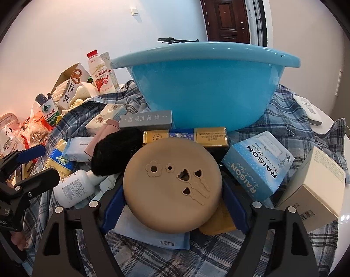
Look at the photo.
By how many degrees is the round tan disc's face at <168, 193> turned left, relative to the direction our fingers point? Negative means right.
-6

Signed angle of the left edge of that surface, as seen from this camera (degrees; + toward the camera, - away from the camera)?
2

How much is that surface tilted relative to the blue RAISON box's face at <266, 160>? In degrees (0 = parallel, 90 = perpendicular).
21°.

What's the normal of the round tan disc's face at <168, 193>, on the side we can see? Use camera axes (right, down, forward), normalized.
x=0.09, y=-0.47, z=-0.88

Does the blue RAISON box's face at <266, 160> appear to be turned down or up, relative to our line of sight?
Up.

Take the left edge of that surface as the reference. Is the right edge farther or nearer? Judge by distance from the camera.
Farther.

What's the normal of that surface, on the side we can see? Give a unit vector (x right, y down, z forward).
x=0.17, y=-0.74, z=-0.65

